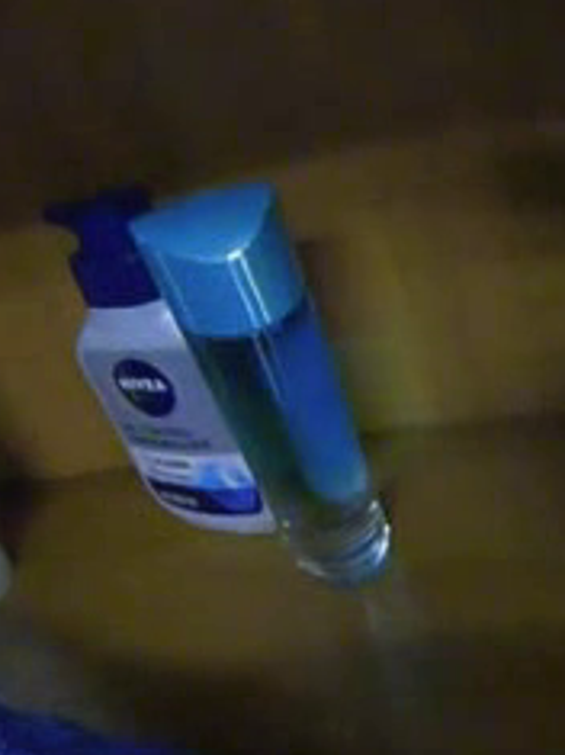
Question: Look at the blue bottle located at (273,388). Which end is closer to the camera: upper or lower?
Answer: The upper end.

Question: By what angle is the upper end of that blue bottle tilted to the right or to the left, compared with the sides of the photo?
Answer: To the left by 23 degrees.

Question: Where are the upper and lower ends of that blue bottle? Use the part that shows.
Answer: (194,193) and (359,581)

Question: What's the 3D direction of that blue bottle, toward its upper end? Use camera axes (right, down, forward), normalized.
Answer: (-0.29, -0.78, -0.55)

